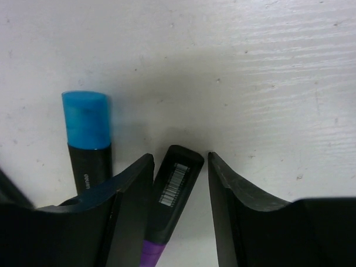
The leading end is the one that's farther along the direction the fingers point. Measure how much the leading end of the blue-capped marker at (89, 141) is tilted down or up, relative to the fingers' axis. 63° up
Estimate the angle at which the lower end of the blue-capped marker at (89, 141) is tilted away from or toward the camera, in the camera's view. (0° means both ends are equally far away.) 28° away from the camera
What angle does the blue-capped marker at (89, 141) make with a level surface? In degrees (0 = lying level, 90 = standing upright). 0°
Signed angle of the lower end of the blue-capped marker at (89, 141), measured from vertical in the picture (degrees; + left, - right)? -3
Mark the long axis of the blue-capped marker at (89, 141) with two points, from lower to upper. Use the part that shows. (92, 191) and (87, 90)
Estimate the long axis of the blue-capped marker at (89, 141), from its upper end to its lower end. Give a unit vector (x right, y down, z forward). [-0.10, 0.91, 0.41]
